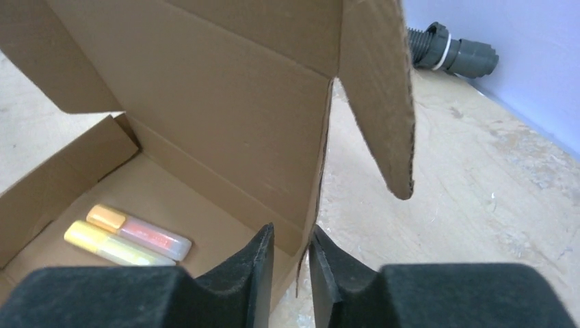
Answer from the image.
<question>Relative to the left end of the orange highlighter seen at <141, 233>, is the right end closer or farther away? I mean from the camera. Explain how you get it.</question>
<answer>Ends: right <187, 253>; left <90, 210>
Axis, left to right (right, down, forward): [0.93, 0.35, -0.15]
Result: Closer.</answer>
